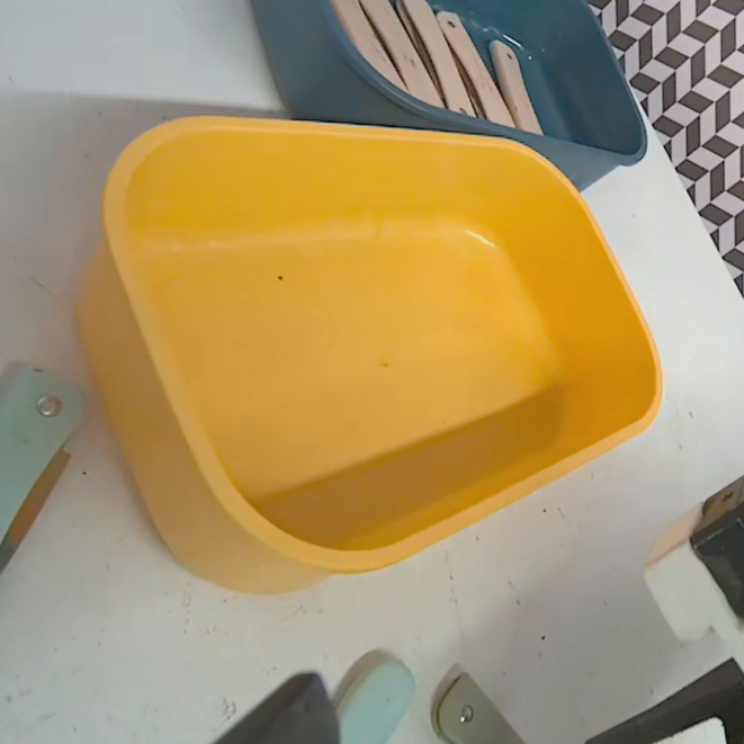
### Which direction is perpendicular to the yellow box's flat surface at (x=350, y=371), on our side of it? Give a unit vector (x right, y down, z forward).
(0.50, -0.41, -0.76)

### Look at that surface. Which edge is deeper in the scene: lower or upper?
the upper edge

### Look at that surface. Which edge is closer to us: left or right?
the left edge

